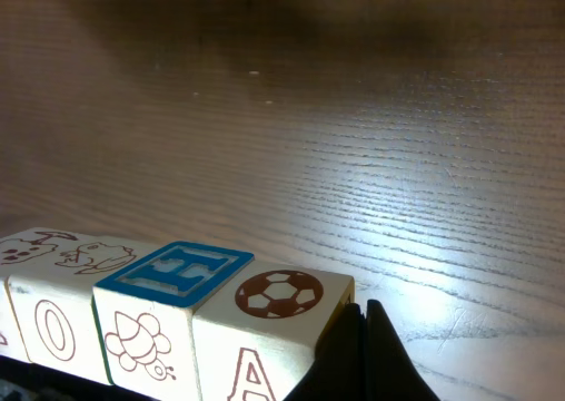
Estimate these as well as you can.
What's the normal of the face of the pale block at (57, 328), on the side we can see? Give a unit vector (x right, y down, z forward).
[-0.47, 0.24, -0.85]

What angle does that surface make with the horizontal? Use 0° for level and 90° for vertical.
7 degrees.

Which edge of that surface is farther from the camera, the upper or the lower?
The lower edge.

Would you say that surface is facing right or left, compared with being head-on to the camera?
Left.

